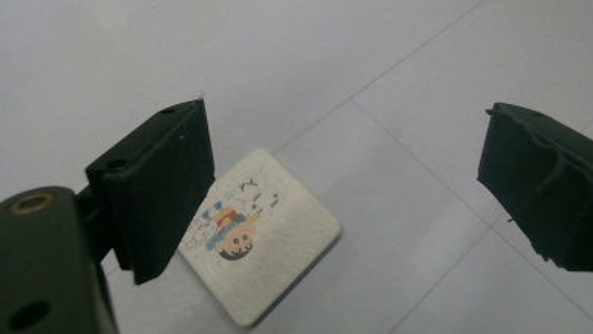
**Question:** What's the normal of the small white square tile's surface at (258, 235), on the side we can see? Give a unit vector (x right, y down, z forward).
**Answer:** [-0.11, -0.39, -0.91]

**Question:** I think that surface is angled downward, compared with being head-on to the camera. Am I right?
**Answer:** no

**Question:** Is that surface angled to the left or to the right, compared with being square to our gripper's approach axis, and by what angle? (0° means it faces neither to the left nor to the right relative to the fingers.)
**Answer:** left by 3 degrees

